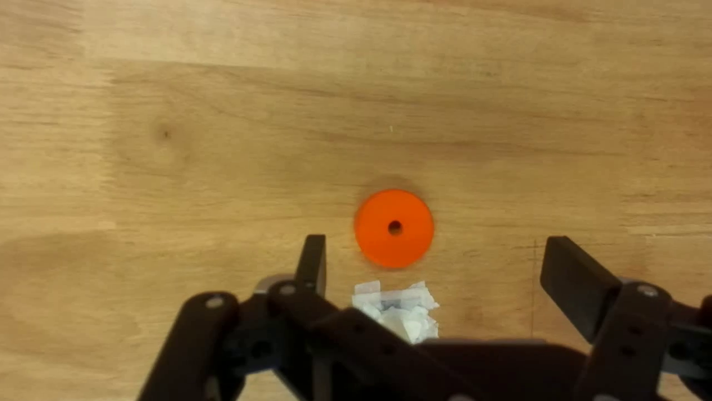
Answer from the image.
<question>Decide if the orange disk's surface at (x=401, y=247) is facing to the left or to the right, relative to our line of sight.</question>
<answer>To the right</answer>
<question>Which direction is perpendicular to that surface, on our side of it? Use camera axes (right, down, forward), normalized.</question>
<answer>(0.09, 0.04, -1.00)</answer>
